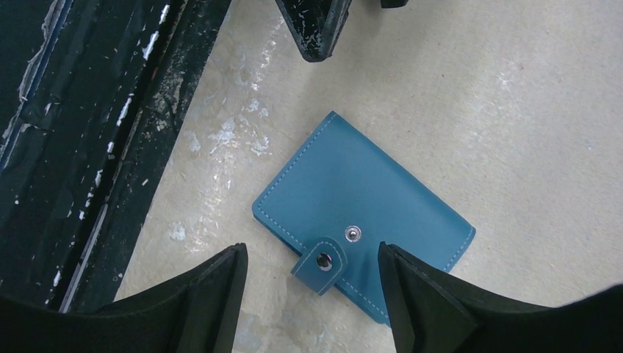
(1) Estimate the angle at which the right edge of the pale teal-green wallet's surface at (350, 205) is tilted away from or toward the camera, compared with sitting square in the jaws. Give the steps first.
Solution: Normal (right, down, forward): (0.01, -0.10, -0.99)
Line between the fingertips: (1.00, 0.00, 0.00)
Result: 1° away
